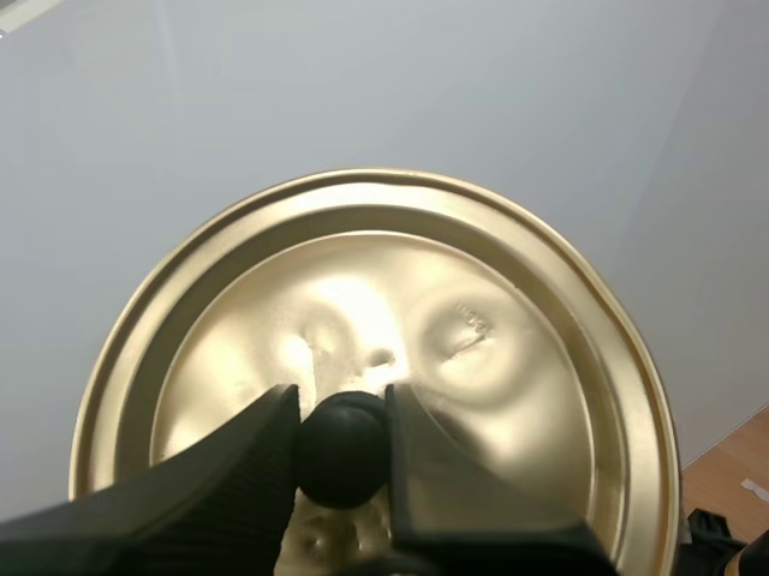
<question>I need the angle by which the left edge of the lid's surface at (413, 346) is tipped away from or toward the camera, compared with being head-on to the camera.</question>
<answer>Away from the camera by 1 degree</answer>
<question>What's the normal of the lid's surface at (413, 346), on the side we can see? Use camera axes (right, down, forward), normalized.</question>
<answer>[-0.08, -0.21, -0.97]</answer>
